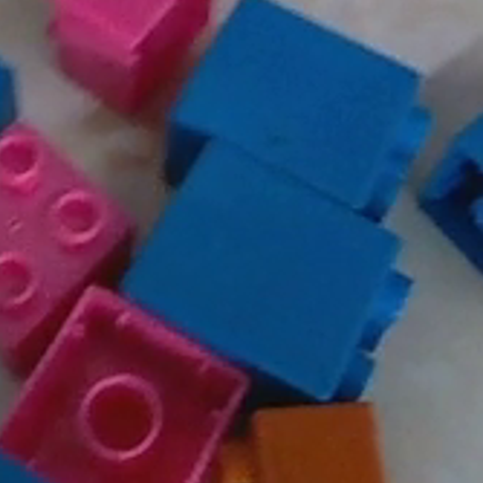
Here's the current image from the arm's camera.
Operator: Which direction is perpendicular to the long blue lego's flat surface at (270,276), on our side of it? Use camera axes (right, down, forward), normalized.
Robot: [0.10, -0.35, -0.93]
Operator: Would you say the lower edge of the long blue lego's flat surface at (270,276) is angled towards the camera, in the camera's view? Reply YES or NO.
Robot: YES
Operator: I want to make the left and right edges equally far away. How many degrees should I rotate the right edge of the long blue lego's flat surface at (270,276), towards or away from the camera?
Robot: turn it 7° towards the camera
